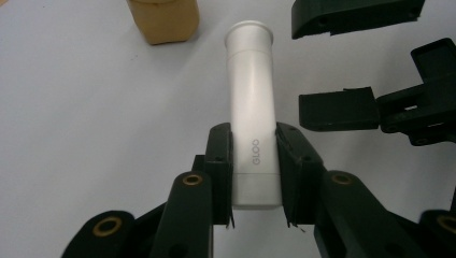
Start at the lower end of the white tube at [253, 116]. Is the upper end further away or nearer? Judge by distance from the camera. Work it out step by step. Ends: upper [245, 21]; lower [260, 208]
Axis, lower to upper (right, down, forward): (-0.04, -0.95, 0.32)
Result: further away
